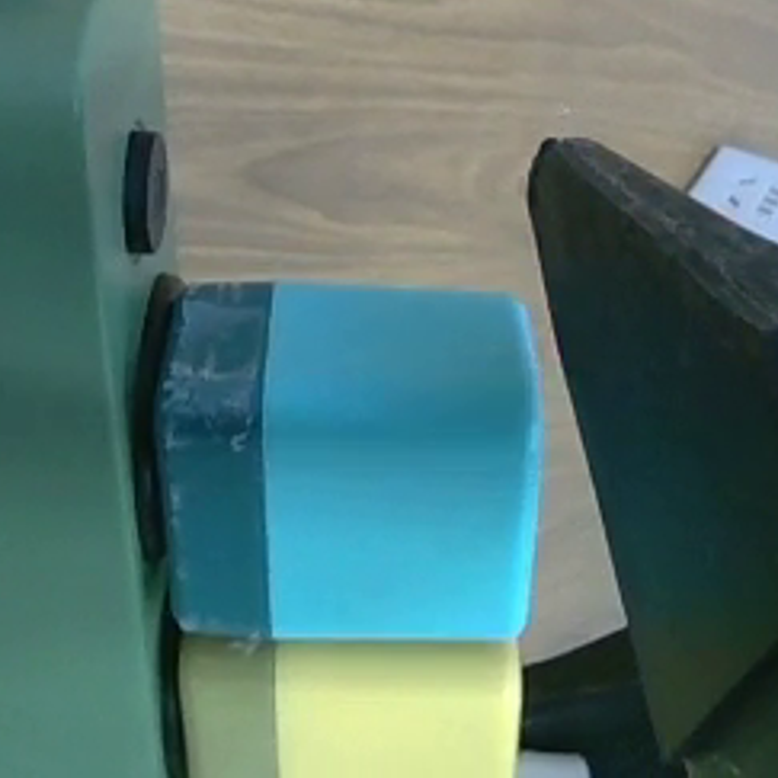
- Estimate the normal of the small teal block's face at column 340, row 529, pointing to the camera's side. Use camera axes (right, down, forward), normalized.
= x=0.05, y=0.66, z=-0.75
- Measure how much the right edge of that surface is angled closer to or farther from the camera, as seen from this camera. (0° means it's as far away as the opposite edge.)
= 1 degree farther
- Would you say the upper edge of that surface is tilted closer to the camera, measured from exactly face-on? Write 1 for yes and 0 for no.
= 1
